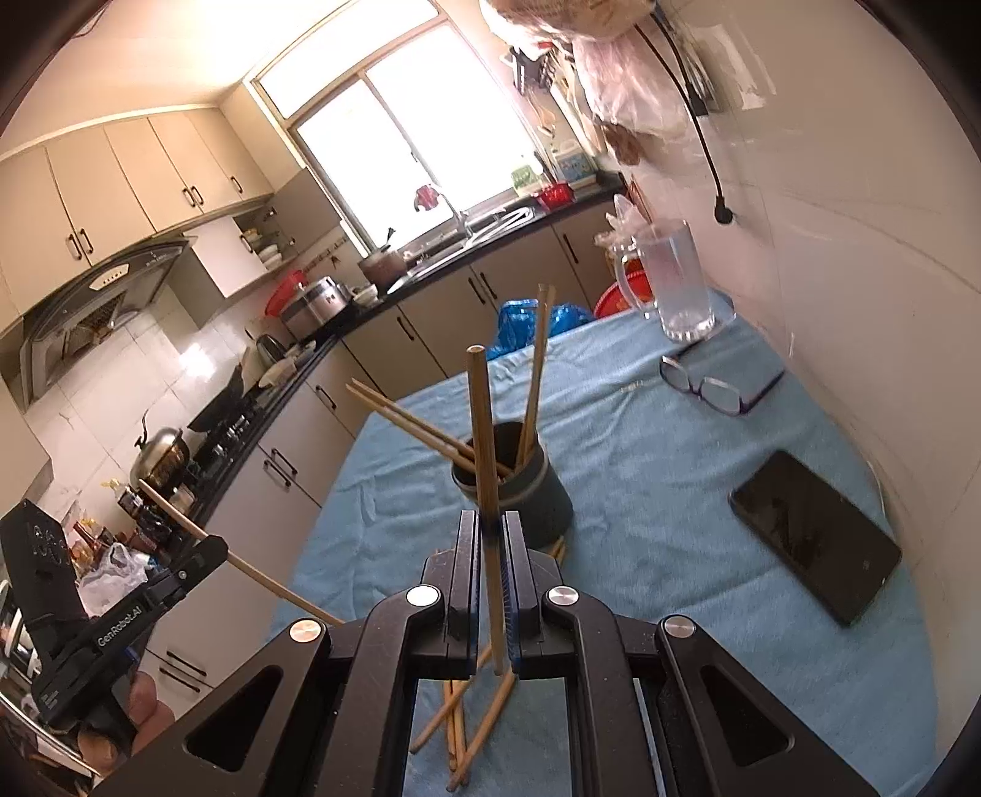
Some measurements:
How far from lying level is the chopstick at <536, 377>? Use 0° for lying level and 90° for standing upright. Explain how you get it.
Ends: lower <523, 469>; upper <546, 284>
Axis, upper to lower (right, down, forward): (-0.08, 0.94, 0.33)
Up: (-0.46, -0.74, -0.48)
Result: 55°

